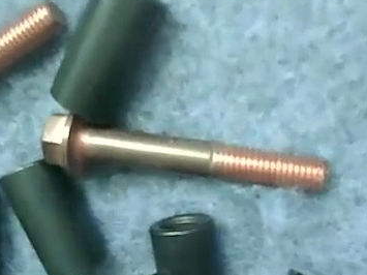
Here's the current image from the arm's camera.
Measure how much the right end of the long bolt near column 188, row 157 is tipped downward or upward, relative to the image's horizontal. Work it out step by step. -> Ends: right column 329, row 176; left column 42, row 137
Result: 8 degrees downward
